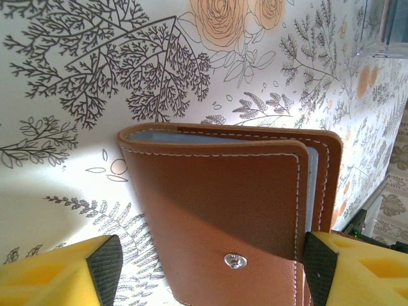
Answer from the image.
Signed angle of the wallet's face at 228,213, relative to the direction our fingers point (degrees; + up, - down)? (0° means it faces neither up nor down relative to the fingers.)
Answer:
-5
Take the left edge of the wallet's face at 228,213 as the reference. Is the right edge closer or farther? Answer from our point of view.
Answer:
closer
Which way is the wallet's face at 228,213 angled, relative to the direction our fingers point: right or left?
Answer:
left
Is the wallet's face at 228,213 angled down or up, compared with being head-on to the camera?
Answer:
down
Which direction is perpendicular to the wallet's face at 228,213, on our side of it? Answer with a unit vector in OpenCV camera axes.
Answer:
x=-0.30, y=0.50, z=-0.81
